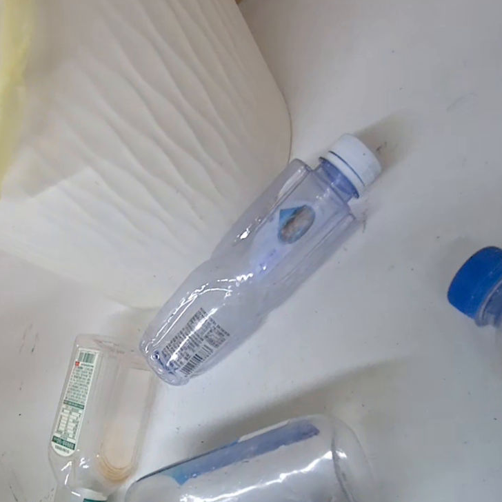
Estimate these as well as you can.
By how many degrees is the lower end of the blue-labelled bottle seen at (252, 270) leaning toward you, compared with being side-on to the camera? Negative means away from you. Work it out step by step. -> Ends: lower (154, 371); upper (369, 149)
Axis, upper to lower (right, down, forward): [-0.71, 0.70, -0.03]
Result: 0
